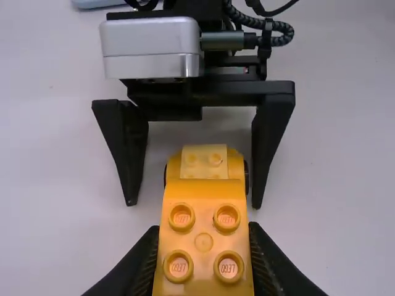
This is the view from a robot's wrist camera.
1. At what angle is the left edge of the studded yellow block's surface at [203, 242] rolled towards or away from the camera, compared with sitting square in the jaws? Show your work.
Normal (right, down, forward): (-0.01, -0.59, -0.81)
Line between the fingertips: (1.00, -0.01, -0.03)
Result: 1° towards the camera
